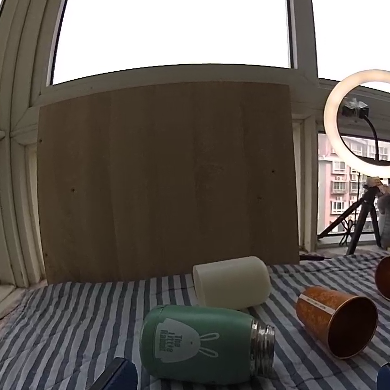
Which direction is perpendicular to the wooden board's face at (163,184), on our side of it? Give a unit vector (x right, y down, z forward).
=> [0.05, -0.06, -1.00]
